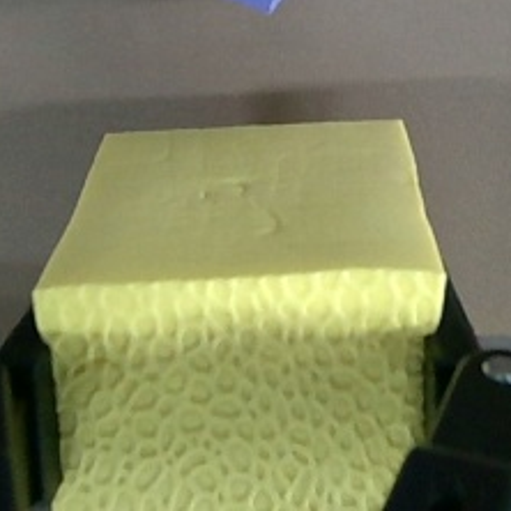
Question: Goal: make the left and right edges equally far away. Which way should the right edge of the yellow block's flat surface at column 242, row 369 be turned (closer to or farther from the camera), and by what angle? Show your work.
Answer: Normal (right, down, forward): x=-0.02, y=0.35, z=-0.94
Result: Turn it farther from the camera by 2°.

